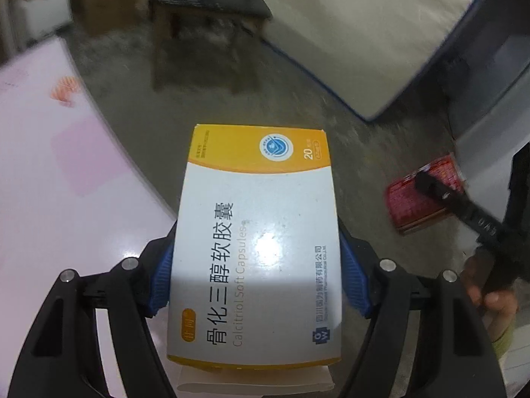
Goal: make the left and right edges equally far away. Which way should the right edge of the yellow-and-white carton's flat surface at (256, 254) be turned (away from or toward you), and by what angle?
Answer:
Turn it 1 degree toward me.
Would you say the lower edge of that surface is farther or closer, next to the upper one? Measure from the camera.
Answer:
Closer.
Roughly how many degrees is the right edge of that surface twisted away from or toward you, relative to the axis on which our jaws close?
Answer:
0 degrees.
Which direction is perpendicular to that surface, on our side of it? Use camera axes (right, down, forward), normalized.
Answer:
x=0.06, y=-0.38, z=-0.92
